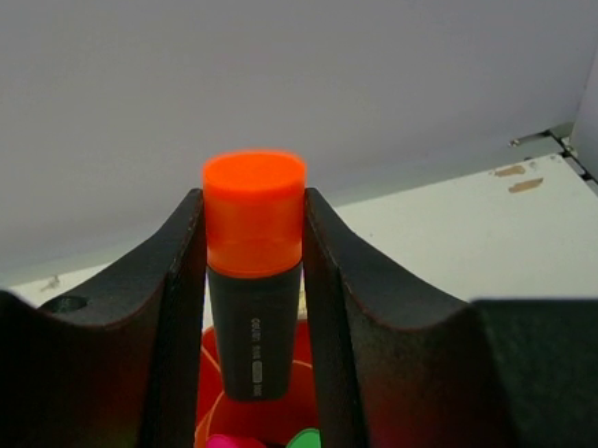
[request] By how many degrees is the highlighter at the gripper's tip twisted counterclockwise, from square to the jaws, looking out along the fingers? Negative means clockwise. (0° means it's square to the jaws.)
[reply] 0
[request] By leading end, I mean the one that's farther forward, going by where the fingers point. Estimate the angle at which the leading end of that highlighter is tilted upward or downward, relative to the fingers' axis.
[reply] 64° up
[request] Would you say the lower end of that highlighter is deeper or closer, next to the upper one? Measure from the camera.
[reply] deeper
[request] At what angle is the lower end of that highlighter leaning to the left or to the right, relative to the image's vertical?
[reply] 0°
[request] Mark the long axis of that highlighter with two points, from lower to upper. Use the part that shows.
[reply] (255, 400) and (256, 151)
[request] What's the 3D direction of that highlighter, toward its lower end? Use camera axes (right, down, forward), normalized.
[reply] x=-0.04, y=0.82, z=0.57
